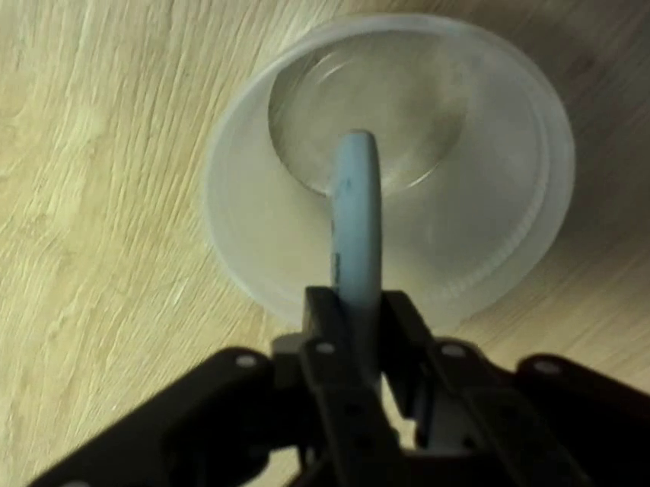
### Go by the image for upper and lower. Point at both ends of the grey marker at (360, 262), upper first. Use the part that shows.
(355, 131) and (365, 392)

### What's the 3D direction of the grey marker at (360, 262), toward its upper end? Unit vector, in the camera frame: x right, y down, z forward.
(-0.03, -0.98, 0.21)

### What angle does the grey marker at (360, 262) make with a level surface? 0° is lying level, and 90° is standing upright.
44°.

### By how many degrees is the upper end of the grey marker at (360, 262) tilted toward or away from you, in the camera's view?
Away from me by 11°.

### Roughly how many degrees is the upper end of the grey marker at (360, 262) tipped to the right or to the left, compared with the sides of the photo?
To the left by 2°.

